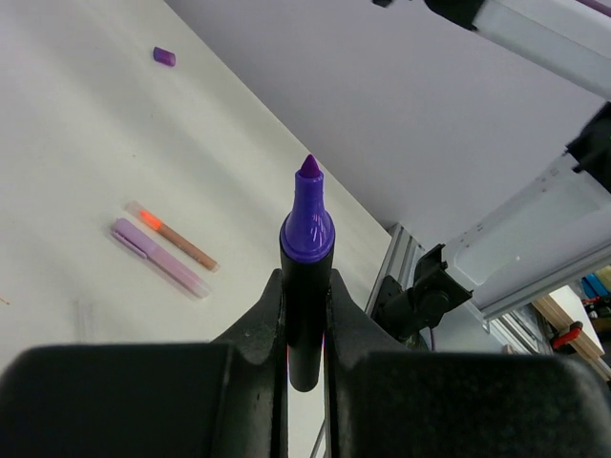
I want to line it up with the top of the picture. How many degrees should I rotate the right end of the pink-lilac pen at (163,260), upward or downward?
Turn it 37° upward
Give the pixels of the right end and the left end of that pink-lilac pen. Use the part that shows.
(209,293) and (114,223)
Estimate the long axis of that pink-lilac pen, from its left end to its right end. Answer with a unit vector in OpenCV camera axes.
[0.73, 0.63, 0.26]
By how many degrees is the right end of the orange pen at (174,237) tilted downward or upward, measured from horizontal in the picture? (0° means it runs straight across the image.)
36° downward
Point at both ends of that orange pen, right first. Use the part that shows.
(217,269) and (128,203)
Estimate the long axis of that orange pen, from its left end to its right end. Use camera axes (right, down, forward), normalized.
[0.76, 0.62, 0.19]
